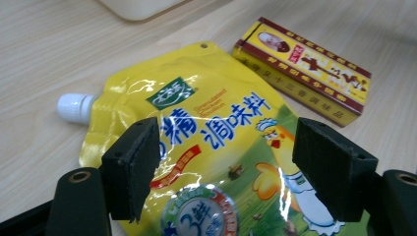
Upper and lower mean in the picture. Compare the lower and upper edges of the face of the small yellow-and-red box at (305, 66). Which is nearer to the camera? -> lower
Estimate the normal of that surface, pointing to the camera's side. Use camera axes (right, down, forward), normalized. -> [0.15, -0.50, -0.85]
